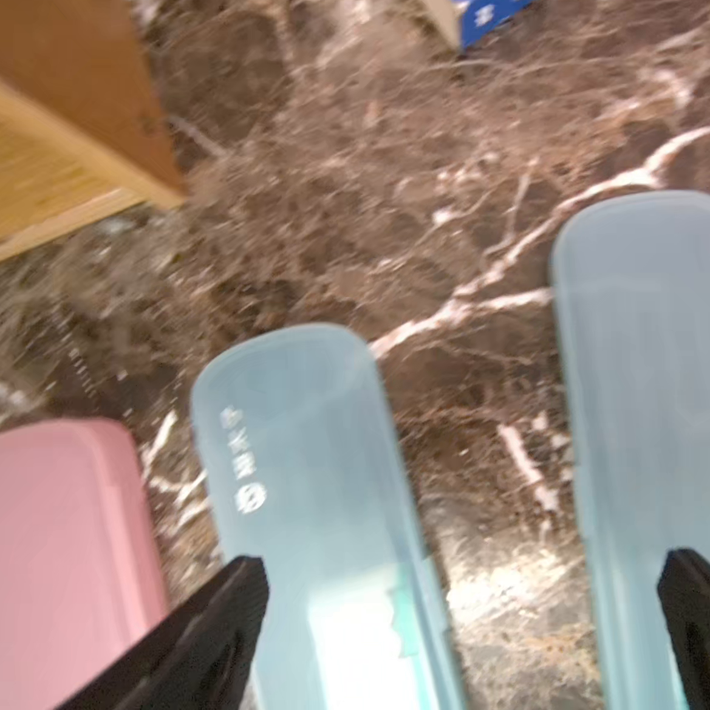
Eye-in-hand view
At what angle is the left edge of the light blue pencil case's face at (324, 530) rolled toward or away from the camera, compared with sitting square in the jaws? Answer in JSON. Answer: {"direction": "away", "degrees": 2}
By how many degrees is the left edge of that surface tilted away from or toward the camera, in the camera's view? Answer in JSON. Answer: {"direction": "away", "degrees": 20}
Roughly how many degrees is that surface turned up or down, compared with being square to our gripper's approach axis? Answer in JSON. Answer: {"direction": "up", "degrees": 32}
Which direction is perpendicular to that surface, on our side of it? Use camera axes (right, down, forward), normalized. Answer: x=-0.27, y=-0.08, z=-0.96
